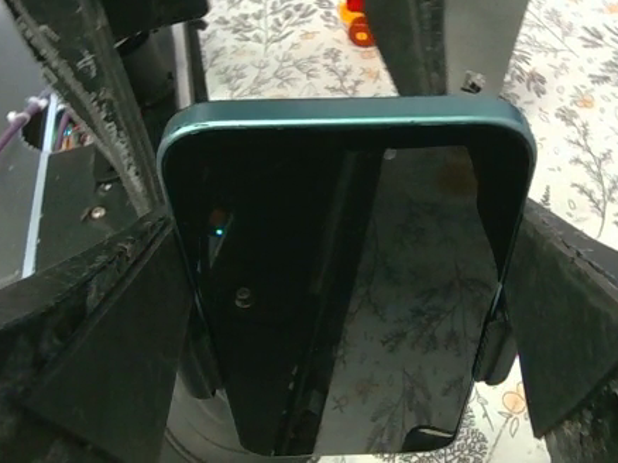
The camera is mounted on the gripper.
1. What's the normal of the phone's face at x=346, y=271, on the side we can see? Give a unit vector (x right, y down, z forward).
(-0.01, 0.63, -0.77)
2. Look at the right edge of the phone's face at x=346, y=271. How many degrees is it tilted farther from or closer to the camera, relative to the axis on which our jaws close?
3° farther
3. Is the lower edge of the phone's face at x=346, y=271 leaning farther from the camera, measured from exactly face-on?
yep
